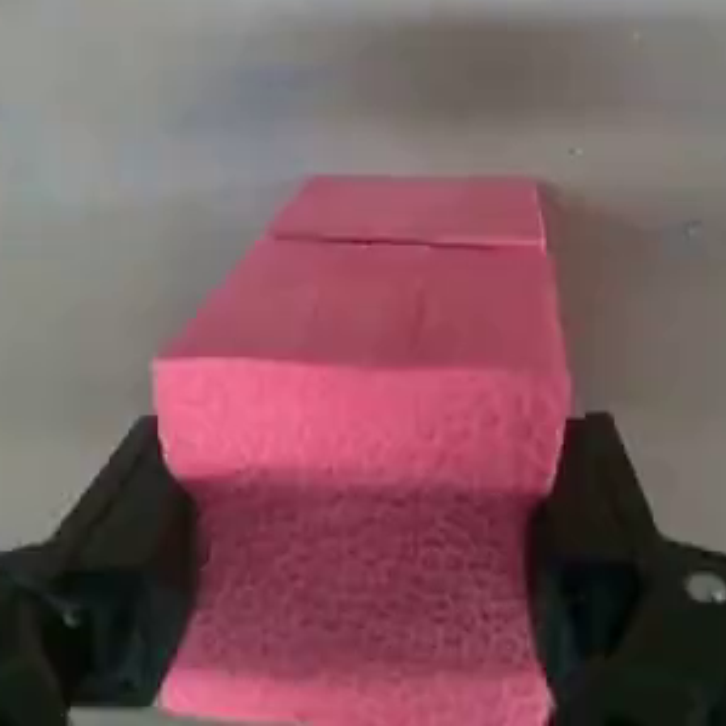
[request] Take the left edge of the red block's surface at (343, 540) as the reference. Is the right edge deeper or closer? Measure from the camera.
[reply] Closer
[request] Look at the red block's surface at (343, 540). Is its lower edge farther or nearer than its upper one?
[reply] Farther
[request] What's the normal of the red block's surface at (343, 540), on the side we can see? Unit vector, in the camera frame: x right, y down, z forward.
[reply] (-0.13, 0.35, -0.93)
